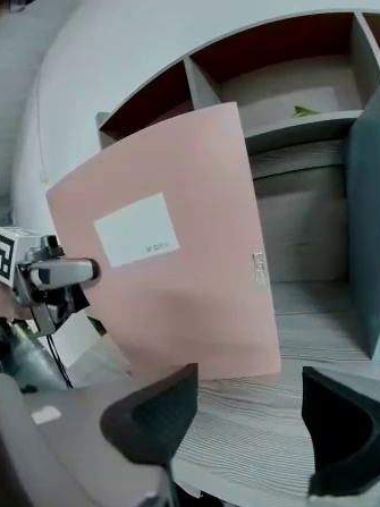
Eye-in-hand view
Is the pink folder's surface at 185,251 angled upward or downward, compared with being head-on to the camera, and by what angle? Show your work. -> Normal (right, down, forward): (-0.31, 0.31, -0.90)
Result: 18° down
